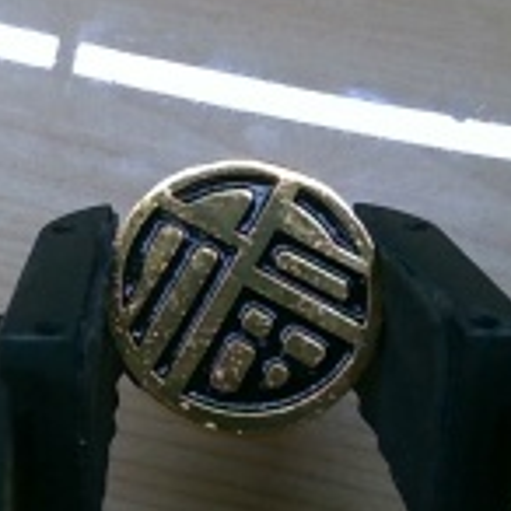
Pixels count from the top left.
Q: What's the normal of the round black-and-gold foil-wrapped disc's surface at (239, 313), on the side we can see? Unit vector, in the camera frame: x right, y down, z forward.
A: (0.05, -0.17, -0.98)
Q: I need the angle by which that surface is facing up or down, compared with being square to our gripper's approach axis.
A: 31 degrees up
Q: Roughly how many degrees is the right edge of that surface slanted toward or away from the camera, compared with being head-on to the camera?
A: 2 degrees away
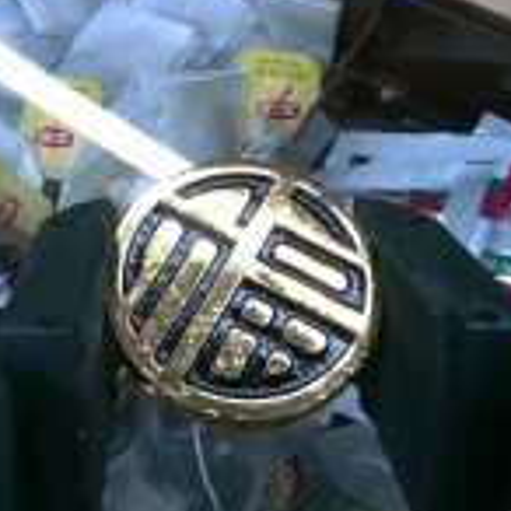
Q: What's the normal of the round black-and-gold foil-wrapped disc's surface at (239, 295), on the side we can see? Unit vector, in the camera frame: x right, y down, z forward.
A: (0.05, -0.33, -0.94)
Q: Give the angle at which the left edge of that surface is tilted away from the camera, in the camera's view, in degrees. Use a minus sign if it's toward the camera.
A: -2
